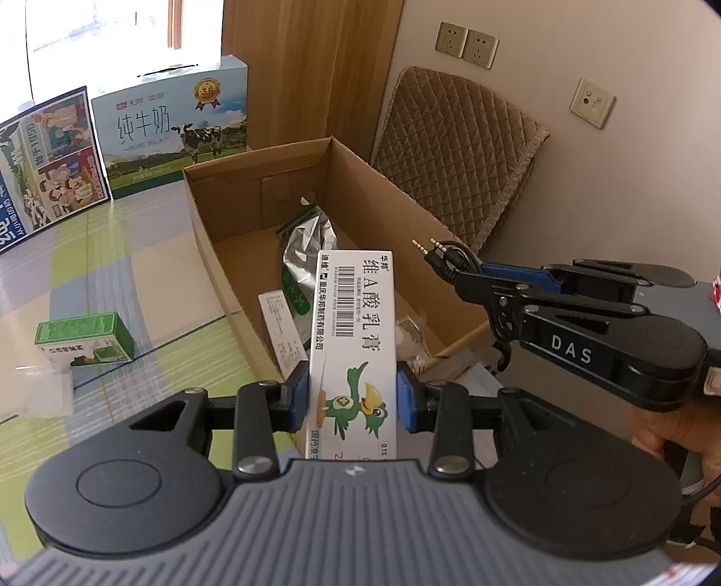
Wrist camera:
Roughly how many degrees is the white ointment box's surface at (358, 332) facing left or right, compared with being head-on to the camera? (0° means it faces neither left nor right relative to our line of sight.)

Left by 1 degree.

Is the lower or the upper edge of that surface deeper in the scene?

The upper edge.

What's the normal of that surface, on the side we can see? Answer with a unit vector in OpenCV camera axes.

x=-0.01, y=-0.46, z=-0.89

